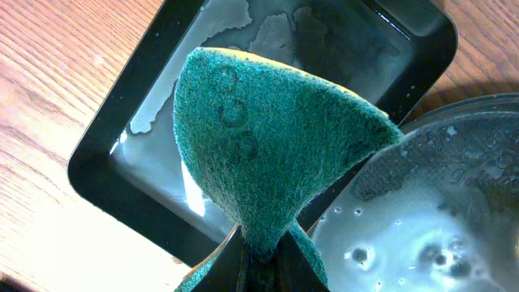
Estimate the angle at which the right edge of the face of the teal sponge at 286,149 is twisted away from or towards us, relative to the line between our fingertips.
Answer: away by 5 deg
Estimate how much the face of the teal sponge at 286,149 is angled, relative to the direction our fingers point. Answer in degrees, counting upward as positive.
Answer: 13
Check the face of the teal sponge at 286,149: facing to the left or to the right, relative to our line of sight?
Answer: right
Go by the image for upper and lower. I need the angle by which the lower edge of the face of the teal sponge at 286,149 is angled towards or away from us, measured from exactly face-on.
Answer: away by 14 deg
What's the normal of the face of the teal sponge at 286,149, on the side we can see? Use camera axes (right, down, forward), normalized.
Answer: x=0.07, y=0.23, z=-0.97
